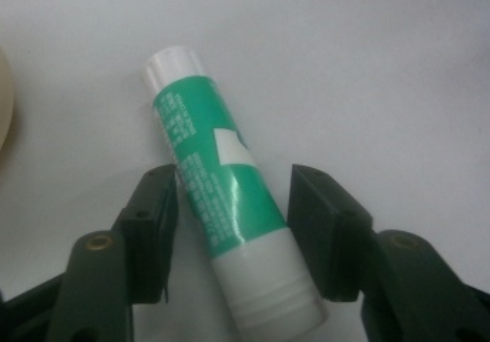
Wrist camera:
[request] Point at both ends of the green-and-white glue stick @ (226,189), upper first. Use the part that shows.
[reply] (165,49) and (291,340)
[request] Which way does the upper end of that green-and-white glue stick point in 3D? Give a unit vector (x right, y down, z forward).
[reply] (-0.40, -0.88, 0.26)
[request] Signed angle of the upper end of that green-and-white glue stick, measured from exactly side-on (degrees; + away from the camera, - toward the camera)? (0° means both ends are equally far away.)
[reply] 17
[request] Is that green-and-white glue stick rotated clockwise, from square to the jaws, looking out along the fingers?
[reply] nope
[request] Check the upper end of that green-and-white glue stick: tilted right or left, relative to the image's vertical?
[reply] left
